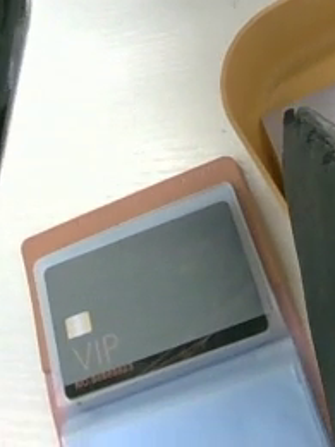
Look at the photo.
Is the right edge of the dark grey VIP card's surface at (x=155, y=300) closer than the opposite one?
yes
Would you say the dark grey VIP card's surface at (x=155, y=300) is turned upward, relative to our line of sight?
yes
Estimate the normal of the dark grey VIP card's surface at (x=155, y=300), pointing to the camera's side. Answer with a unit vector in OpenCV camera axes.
x=-0.32, y=-0.29, z=-0.90
